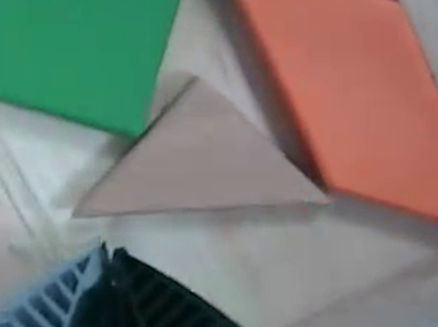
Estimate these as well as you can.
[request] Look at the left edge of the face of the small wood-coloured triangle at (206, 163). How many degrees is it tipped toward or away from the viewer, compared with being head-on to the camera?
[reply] 7 deg toward the viewer
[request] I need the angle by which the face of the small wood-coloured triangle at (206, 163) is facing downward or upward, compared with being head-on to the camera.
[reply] 4 deg downward
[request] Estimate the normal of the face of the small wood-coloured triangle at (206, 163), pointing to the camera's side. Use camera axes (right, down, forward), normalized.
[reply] [0.15, 0.07, -0.99]
